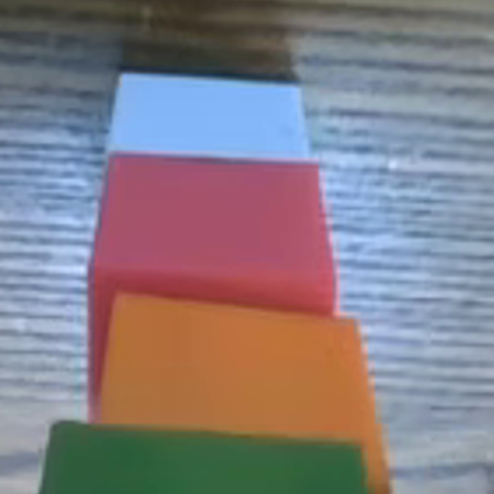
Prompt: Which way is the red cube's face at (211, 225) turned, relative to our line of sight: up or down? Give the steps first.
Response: Normal (right, down, forward): (0.06, -0.84, -0.54)
Result: Up

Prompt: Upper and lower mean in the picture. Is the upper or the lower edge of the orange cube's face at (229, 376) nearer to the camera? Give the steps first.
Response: Normal (right, down, forward): (0.05, -0.84, -0.54)
Result: The lower edge

